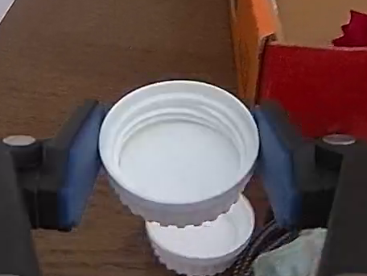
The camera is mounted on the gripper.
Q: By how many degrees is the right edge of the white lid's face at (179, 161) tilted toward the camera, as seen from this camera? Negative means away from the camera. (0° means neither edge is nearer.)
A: 1
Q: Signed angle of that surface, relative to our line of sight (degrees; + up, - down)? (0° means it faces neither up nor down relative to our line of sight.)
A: 30
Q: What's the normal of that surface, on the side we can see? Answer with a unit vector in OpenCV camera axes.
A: [-0.01, -0.53, -0.85]
